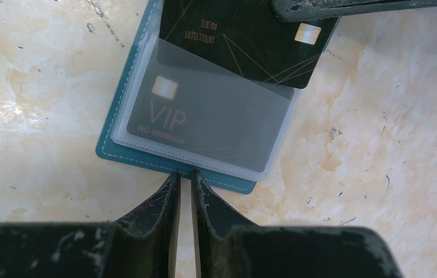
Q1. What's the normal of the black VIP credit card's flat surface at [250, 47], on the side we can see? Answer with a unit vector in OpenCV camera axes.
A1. x=0.25, y=0.53, z=-0.81

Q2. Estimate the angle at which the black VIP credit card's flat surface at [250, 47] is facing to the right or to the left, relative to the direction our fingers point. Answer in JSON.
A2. {"direction": "right", "degrees": 9}

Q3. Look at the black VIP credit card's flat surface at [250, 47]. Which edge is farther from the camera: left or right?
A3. Right

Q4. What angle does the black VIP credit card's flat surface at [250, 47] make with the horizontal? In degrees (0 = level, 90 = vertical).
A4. 15°

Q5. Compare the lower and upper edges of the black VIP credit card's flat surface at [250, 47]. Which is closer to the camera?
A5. Upper

